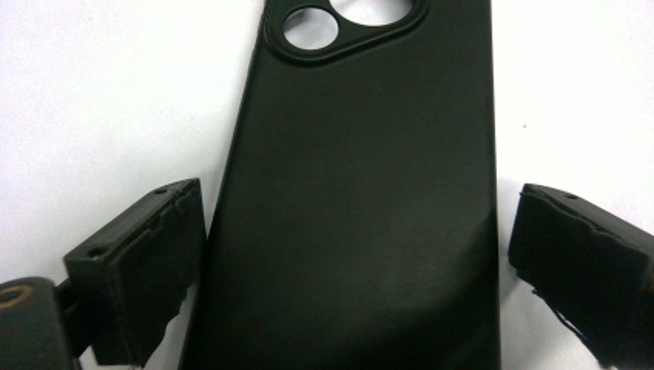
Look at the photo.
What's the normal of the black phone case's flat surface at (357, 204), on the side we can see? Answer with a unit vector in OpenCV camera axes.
[-0.05, -0.25, -0.97]
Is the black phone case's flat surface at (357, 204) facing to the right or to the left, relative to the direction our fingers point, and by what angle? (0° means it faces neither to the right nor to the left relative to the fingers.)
to the left by 3°
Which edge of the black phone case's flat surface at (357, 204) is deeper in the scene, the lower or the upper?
the upper edge
